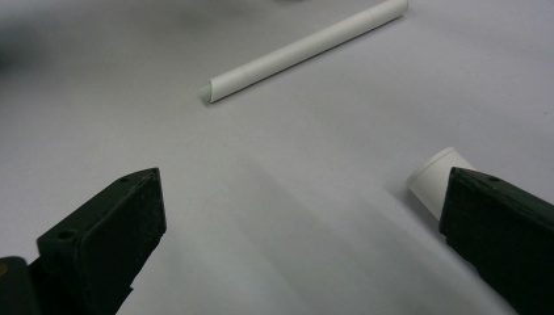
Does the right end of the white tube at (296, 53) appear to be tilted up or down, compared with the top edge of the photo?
Up.
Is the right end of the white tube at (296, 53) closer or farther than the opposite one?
Farther.
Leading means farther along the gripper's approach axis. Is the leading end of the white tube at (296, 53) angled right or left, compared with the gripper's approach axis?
Right.
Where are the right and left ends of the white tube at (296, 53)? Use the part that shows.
(408, 4) and (199, 95)
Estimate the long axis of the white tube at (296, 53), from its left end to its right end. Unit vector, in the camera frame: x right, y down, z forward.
x=0.89, y=-0.44, z=0.14
